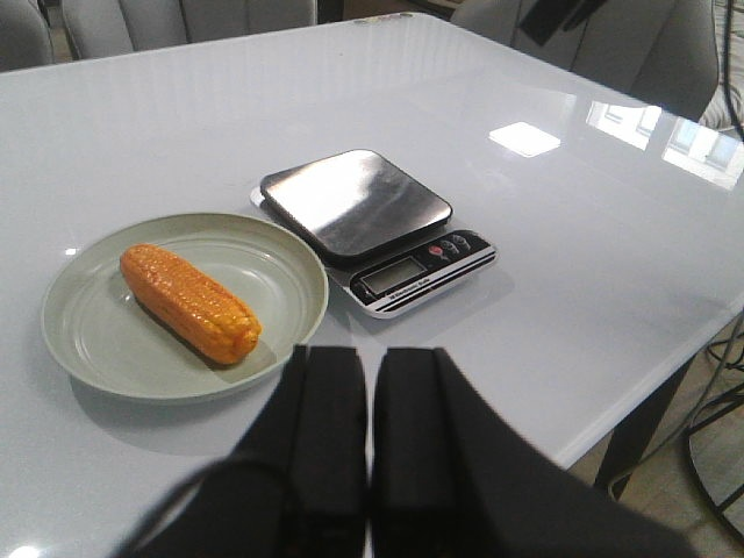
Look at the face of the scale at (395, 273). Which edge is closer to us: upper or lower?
lower
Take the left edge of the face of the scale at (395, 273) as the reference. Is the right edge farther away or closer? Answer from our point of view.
farther away
